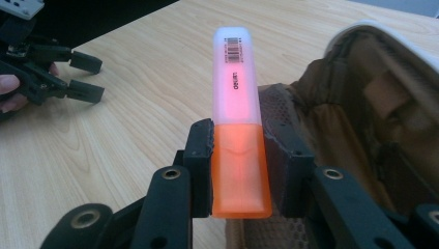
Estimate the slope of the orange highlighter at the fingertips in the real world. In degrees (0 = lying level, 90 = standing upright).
11°
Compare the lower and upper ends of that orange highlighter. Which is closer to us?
The lower end
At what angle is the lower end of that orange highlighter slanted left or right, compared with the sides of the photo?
3° right
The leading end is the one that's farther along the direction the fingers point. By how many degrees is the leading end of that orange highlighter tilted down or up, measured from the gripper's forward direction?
43° up
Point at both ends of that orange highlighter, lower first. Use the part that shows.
(242, 218) and (232, 26)
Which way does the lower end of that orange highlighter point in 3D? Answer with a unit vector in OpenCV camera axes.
[0.01, 0.87, -0.50]
